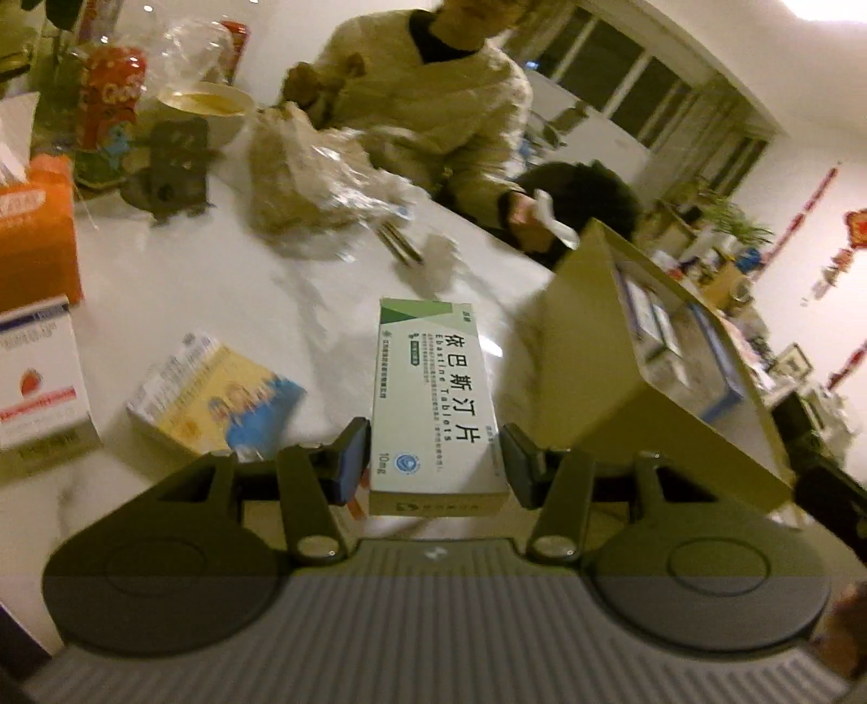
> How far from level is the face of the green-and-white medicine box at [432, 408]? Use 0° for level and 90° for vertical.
22 degrees
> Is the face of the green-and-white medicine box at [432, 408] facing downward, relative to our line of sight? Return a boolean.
false
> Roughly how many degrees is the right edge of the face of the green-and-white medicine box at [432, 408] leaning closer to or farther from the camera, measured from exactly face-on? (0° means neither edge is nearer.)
farther by 6 degrees
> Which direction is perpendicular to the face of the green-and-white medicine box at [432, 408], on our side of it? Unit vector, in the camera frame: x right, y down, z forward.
x=0.08, y=-0.72, z=-0.68
